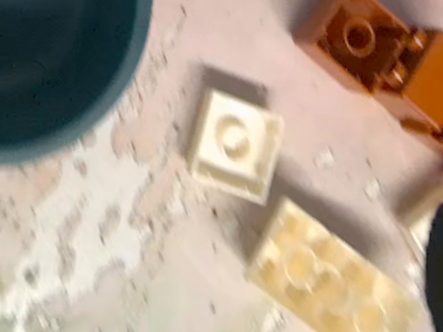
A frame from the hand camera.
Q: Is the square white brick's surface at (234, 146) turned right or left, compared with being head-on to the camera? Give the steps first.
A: Normal (right, down, forward): (0.29, 0.28, -0.91)
Result: right
